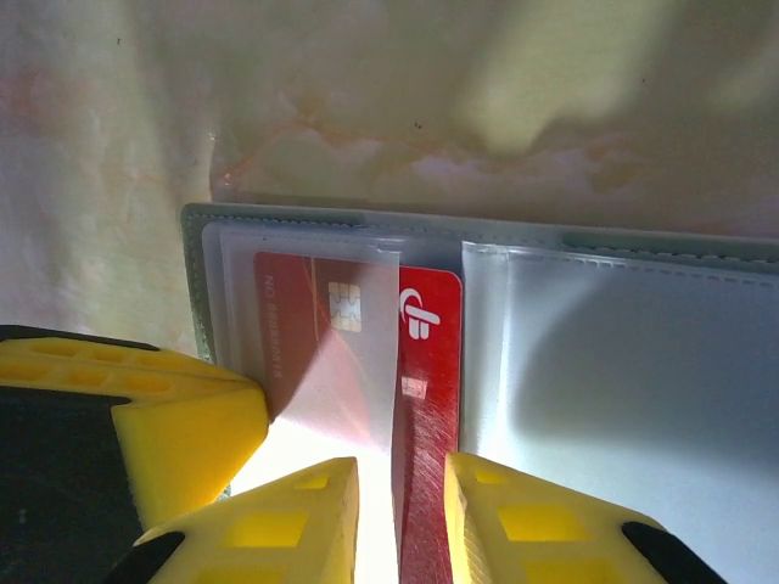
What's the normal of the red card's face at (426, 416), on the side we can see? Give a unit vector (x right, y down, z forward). (-0.50, 0.25, -0.83)
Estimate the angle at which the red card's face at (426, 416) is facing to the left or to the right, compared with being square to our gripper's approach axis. 29 degrees left.
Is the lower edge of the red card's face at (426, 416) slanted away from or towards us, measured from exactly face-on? Away.
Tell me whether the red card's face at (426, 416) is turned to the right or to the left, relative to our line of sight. Left.
